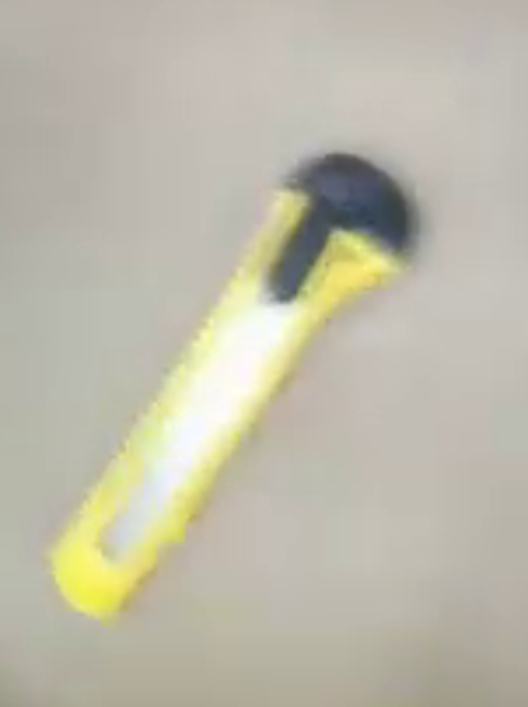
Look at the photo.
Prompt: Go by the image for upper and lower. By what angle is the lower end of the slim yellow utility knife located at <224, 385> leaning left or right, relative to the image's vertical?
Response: 35 degrees left.

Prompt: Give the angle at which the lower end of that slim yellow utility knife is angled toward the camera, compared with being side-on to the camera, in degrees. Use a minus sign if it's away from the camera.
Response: -7

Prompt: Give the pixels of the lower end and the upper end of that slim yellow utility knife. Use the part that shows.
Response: <66, 600> and <371, 162>

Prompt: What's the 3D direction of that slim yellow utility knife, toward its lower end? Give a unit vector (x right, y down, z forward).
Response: [-0.59, 0.81, 0.09]

